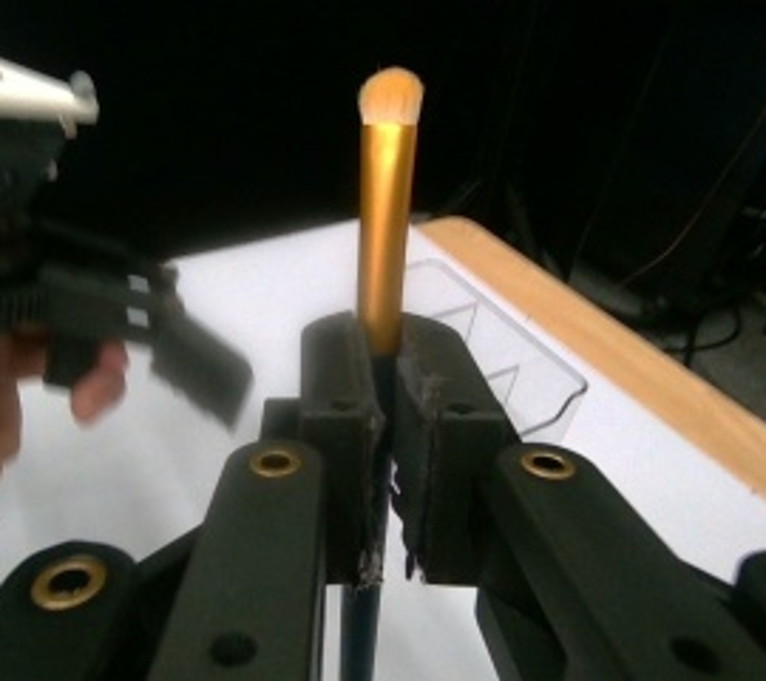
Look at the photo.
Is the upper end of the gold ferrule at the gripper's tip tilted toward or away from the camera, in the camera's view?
Toward.
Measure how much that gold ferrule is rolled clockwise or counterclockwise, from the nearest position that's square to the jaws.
0°.
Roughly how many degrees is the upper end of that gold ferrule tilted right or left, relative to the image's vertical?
Right by 3°.
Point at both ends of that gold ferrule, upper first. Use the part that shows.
(389,126) and (378,356)
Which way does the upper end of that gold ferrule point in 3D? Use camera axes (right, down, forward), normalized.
[0.05, -0.91, -0.42]
